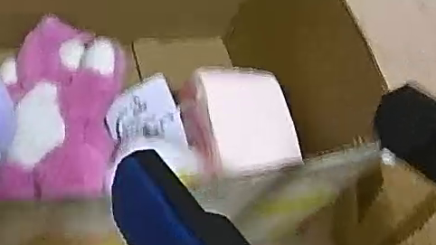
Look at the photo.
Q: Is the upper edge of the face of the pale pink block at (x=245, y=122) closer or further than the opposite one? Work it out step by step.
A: Normal (right, down, forward): [0.40, -0.52, -0.75]
Result: Further
